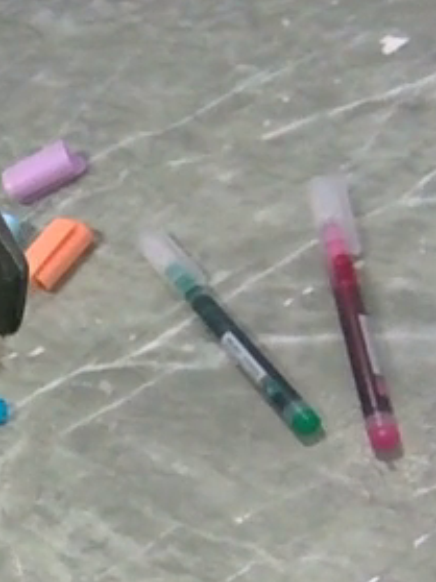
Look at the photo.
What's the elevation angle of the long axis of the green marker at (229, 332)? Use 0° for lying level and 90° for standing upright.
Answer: 1 degree
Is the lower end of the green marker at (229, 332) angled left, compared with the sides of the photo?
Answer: no
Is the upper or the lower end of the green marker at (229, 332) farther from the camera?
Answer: upper
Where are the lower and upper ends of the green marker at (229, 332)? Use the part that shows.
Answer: (316, 440) and (146, 231)
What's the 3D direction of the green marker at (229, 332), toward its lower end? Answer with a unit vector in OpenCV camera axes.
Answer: [0.45, 0.58, -0.67]
